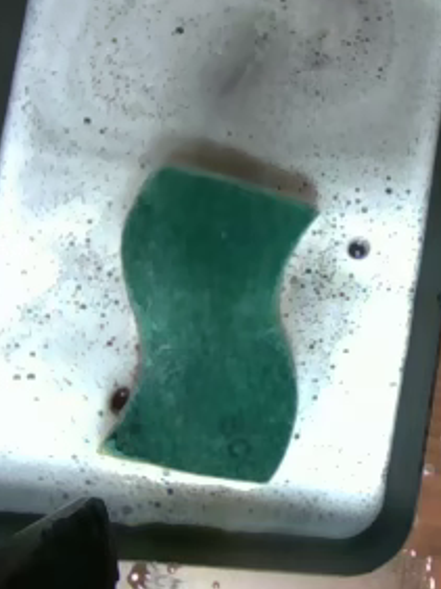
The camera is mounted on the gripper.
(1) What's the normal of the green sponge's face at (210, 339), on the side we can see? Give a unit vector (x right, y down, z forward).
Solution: (-0.03, -0.03, -1.00)
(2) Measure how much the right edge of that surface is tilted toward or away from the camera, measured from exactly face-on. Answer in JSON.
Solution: {"direction": "toward", "degrees": 3}
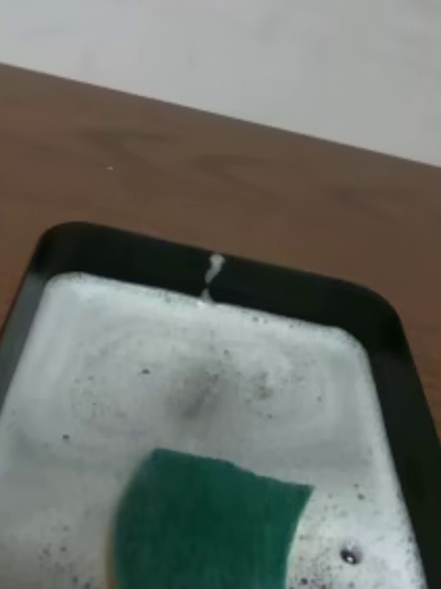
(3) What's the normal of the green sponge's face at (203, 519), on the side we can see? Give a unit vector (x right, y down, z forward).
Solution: (0.23, -0.74, -0.63)
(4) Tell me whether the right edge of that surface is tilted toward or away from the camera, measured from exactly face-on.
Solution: away
